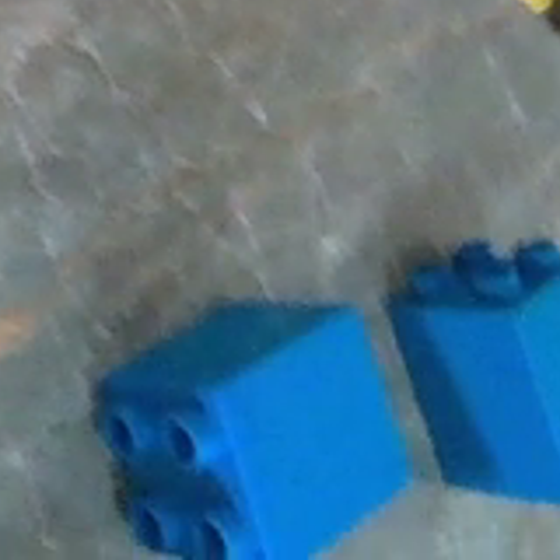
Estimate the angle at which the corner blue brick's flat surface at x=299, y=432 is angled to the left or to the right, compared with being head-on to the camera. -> Right by 46°.
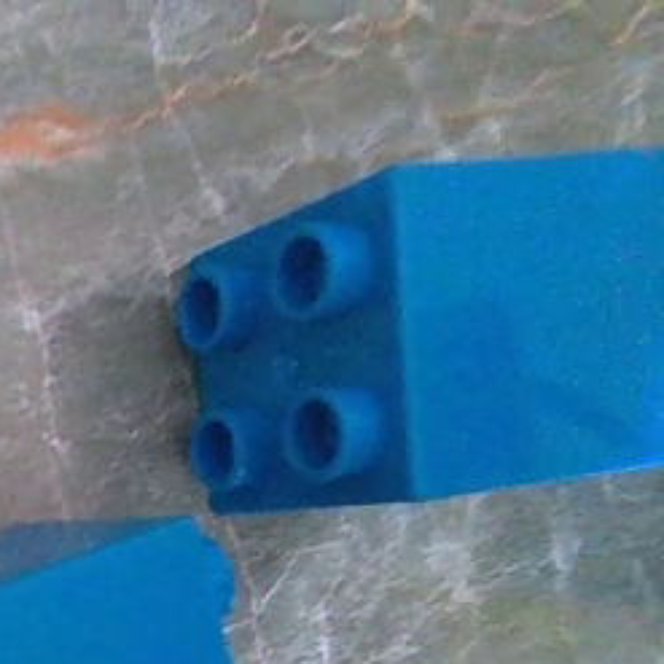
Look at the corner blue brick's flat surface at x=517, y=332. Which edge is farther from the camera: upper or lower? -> Upper.
